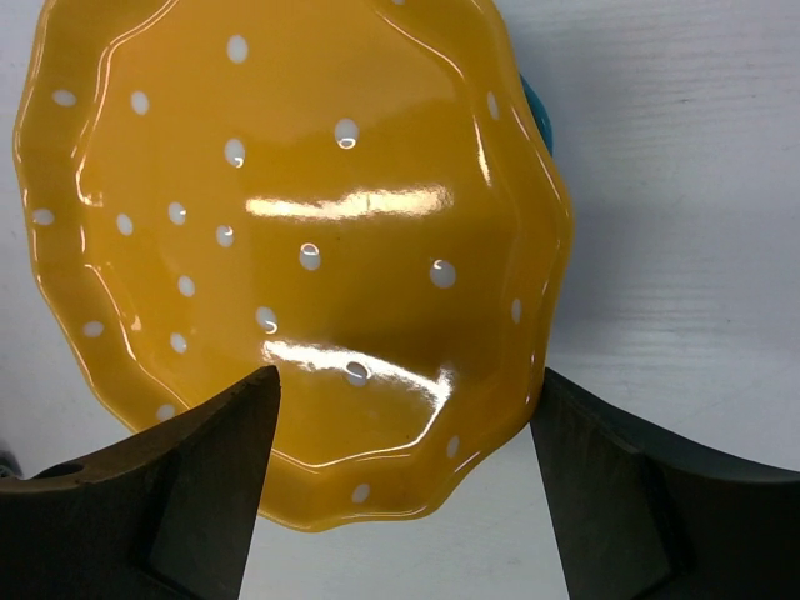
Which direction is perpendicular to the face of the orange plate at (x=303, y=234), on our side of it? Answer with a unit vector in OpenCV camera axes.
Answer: (-0.33, 0.22, -0.92)
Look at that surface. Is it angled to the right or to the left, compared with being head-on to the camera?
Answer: left
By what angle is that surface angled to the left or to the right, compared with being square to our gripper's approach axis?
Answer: left by 23 deg
